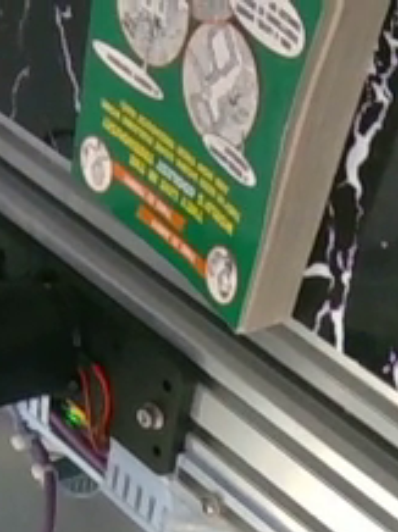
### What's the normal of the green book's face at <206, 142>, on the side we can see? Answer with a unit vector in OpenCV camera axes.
(-0.78, 0.12, -0.61)

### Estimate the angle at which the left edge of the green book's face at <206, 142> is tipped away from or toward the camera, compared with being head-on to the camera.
51° away

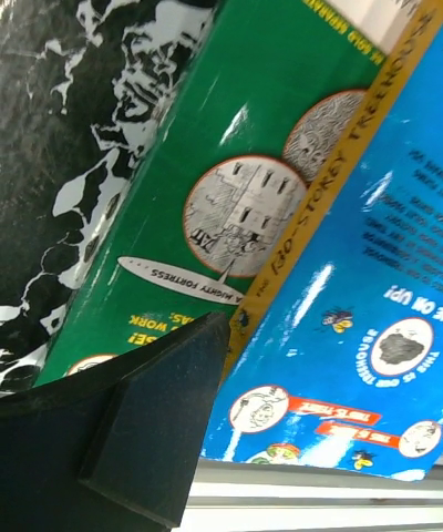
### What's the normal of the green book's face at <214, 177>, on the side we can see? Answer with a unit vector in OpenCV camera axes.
(0.13, 0.45, -0.88)

